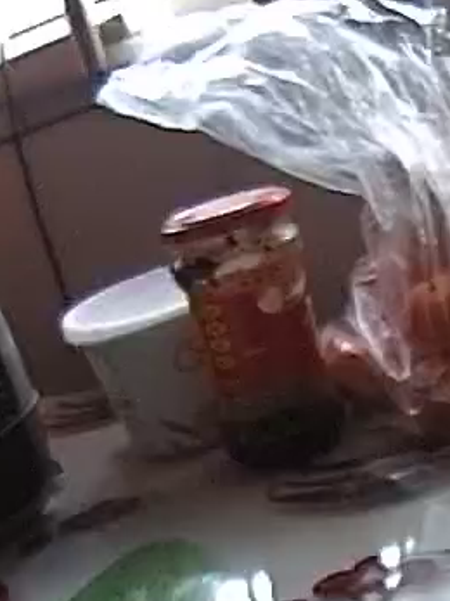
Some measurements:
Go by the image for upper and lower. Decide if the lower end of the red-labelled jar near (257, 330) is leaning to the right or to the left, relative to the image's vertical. right
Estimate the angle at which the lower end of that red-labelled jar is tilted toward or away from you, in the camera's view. 17° away
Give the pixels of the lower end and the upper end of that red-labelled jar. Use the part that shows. (293, 466) and (223, 195)
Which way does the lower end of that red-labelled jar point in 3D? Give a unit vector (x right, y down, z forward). x=0.27, y=0.93, z=0.25
